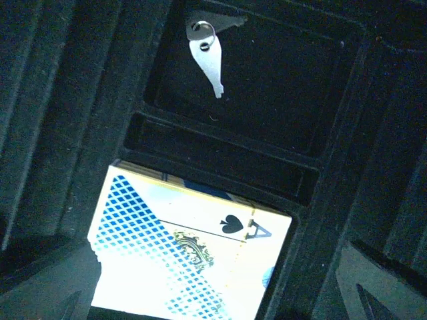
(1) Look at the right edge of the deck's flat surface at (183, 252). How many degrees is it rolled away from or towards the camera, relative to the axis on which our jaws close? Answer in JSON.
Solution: {"direction": "away", "degrees": 4}
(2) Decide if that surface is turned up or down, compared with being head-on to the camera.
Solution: down
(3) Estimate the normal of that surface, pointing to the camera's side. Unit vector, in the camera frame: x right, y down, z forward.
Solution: (0.05, 0.10, -0.99)
